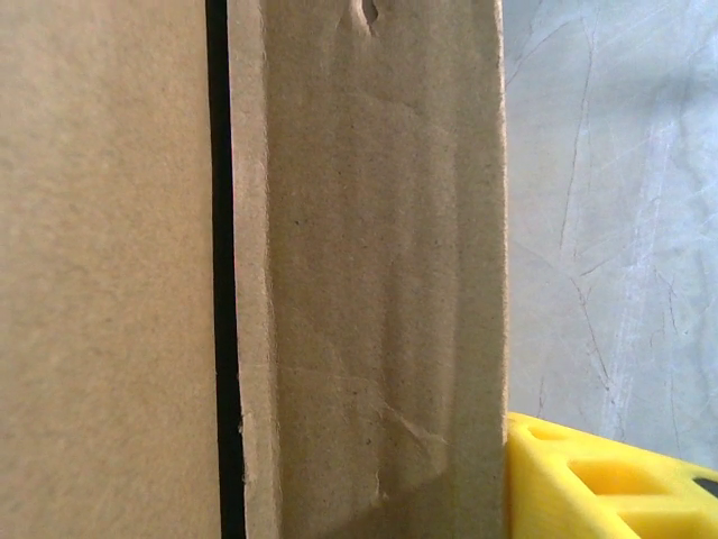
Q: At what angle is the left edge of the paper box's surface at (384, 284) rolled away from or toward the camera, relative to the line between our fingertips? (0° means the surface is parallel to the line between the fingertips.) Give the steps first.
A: Normal (right, down, forward): (-0.05, 0.03, -1.00)
Line between the fingertips: (1.00, -0.01, 0.01)
Result: away from the camera by 3°
